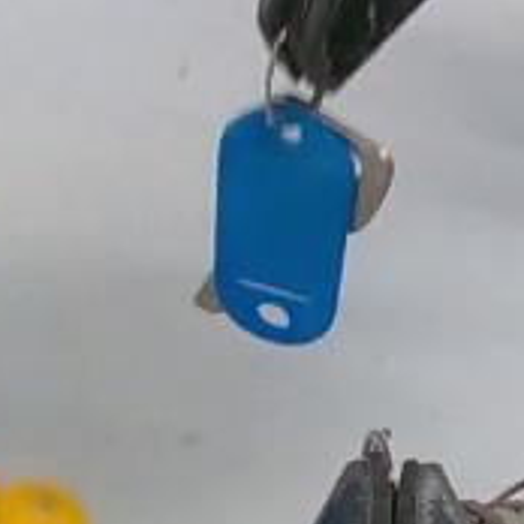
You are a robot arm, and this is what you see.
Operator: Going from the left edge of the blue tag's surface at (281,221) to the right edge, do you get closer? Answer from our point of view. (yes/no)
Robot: yes
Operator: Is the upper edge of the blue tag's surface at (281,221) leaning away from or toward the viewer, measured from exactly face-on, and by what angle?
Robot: toward the viewer by 23°
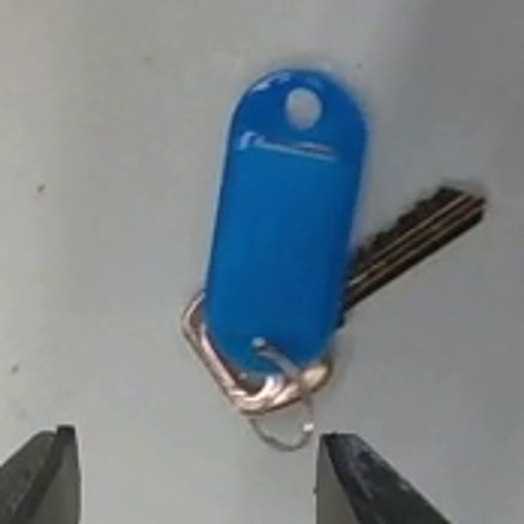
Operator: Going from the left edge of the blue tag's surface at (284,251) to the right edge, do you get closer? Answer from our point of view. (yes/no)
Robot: yes
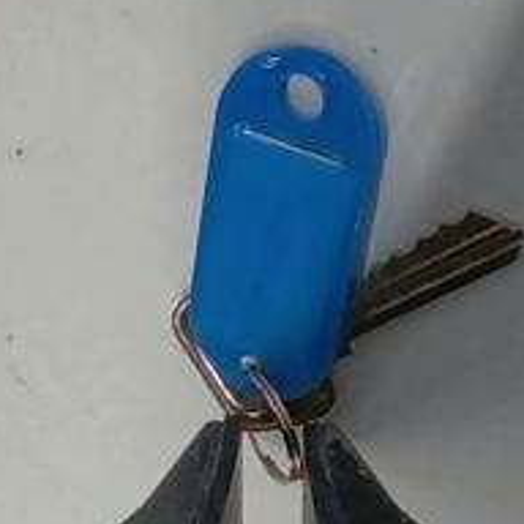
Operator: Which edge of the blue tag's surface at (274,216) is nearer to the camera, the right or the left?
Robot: the right edge
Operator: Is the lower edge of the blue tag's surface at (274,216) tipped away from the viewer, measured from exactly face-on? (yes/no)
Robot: yes
